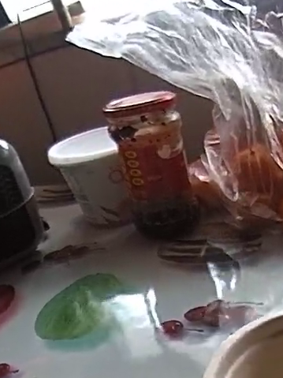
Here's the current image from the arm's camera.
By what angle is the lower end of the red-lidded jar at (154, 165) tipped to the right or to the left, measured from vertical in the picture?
to the right by 12°
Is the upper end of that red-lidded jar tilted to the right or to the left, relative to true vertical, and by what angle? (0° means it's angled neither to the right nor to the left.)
to the right by 3°
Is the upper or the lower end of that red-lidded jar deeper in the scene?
the lower end
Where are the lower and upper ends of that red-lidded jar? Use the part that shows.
(169, 238) and (138, 93)
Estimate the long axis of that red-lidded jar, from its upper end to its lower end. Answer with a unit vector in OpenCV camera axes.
(0.19, 0.92, 0.34)
